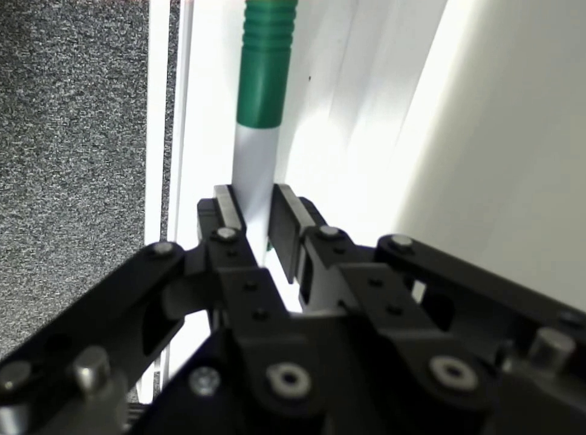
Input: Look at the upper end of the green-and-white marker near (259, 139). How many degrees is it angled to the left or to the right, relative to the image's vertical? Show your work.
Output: Ends: upper (268, 0); lower (250, 262)
Result: 4° right.
